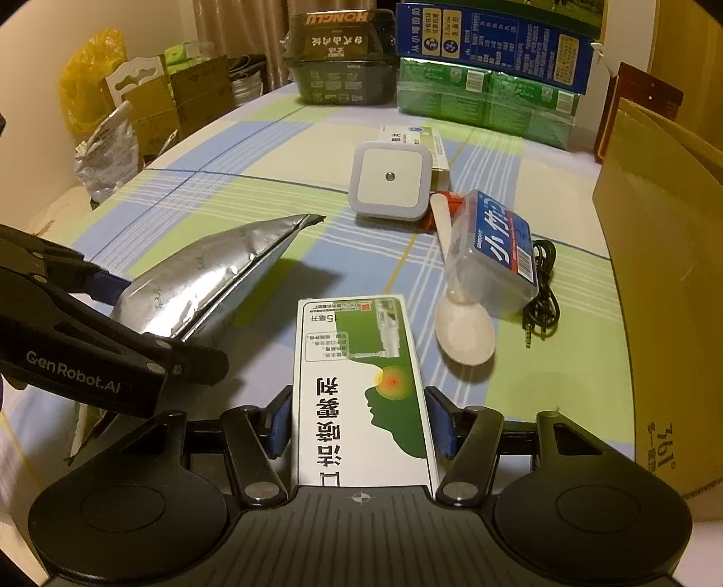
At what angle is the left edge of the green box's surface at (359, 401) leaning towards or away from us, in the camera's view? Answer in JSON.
{"direction": "none", "degrees": 0}
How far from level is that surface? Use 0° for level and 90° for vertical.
4 deg
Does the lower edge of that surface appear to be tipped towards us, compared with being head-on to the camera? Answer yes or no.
yes
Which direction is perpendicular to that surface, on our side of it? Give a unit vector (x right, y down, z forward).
x=0.00, y=-0.72, z=-0.69
